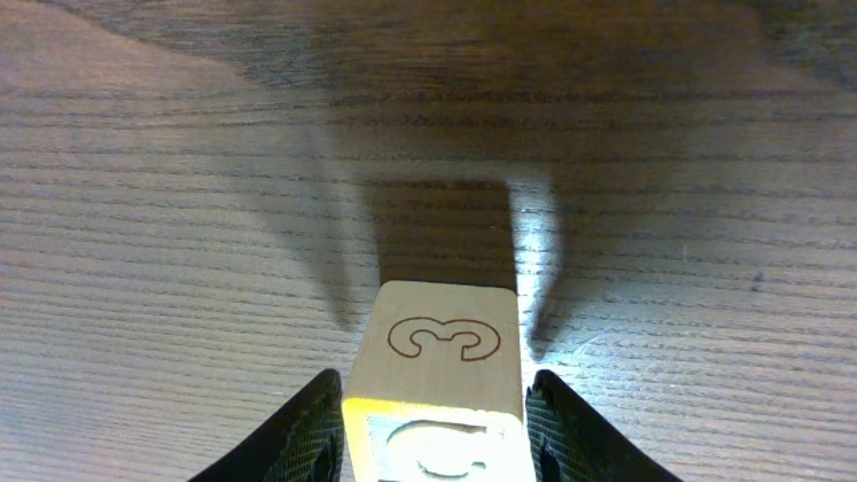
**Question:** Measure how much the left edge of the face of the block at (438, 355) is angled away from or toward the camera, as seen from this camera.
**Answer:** 0 deg

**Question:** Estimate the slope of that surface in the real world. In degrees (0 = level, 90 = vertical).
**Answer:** 87 deg

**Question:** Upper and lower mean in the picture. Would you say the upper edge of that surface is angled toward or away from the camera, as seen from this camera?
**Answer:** away

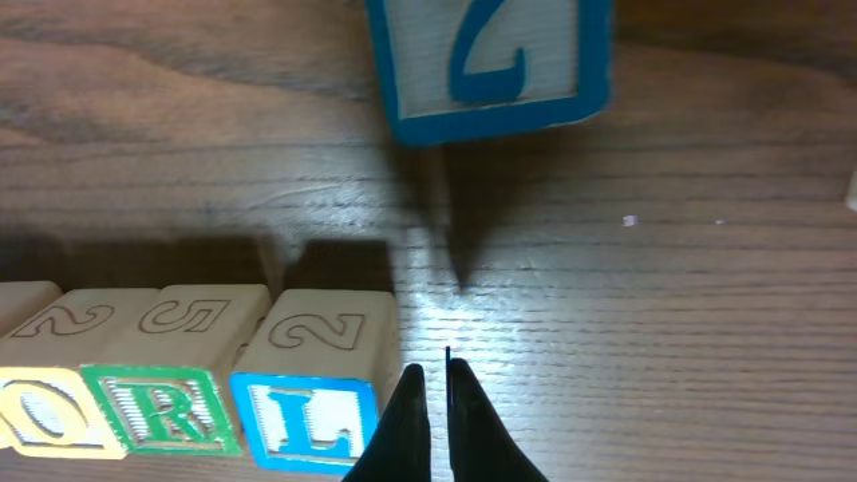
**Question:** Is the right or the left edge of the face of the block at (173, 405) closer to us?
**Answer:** right

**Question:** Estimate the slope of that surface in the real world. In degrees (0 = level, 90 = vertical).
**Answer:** 1 deg

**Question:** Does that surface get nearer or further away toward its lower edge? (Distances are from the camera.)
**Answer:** further away

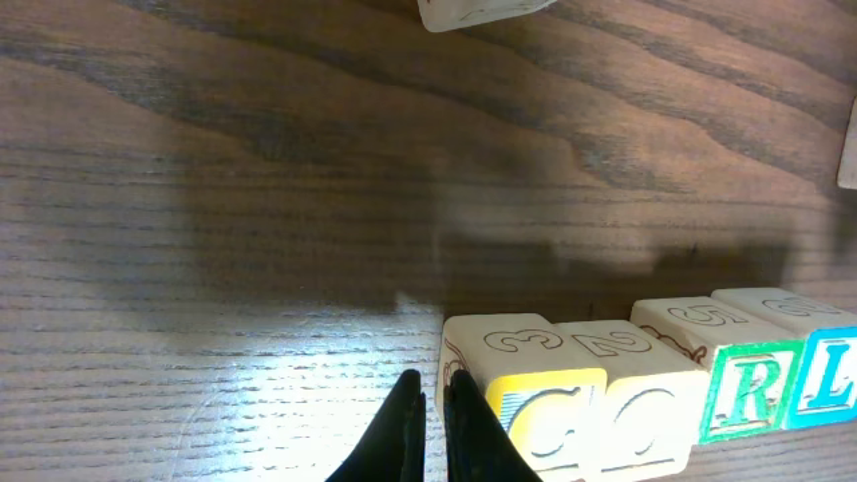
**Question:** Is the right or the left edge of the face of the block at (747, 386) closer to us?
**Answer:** left

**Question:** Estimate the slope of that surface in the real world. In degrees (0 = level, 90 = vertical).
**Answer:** 1 deg

